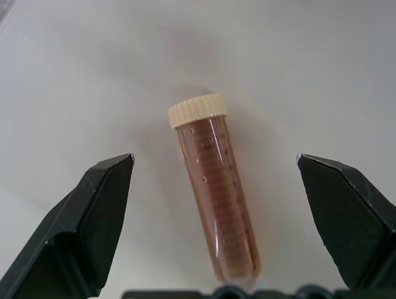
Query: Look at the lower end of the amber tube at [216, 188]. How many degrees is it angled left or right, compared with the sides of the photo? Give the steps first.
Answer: Ends: lower [242, 289]; upper [193, 98]
Result: right by 15 degrees
